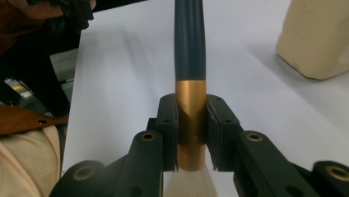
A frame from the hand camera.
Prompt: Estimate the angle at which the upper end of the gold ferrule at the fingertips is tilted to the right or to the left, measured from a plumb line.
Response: right by 7 deg

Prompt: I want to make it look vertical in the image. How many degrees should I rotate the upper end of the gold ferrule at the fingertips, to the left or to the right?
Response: turn it right by 1 deg

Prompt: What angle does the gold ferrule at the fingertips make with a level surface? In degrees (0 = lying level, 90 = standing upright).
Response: 52 deg

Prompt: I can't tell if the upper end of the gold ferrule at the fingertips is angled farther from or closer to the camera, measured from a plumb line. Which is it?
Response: farther

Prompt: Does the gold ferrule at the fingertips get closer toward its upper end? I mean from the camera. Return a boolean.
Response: true

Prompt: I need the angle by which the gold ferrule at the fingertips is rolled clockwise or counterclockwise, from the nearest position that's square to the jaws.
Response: CCW by 2 deg

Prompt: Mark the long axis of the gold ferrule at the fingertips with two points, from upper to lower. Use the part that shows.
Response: 191,80 and 192,170

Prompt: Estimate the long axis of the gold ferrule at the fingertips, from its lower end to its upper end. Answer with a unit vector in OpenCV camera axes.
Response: x=-0.03, y=-0.97, z=-0.22

